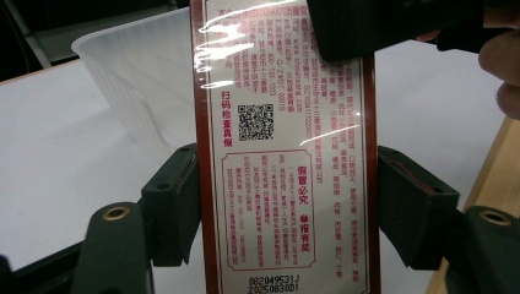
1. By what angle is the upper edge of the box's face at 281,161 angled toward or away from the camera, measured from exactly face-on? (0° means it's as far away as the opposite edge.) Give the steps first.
Normal (right, down, forward): x=0.00, y=0.07, z=-1.00
Result: Toward the camera by 7 degrees.
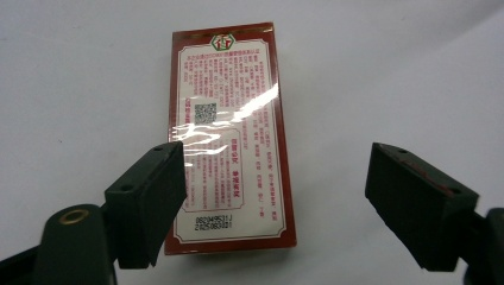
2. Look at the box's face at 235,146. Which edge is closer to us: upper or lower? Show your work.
Normal (right, down, forward): x=-0.07, y=-0.30, z=-0.95
Result: The lower edge.
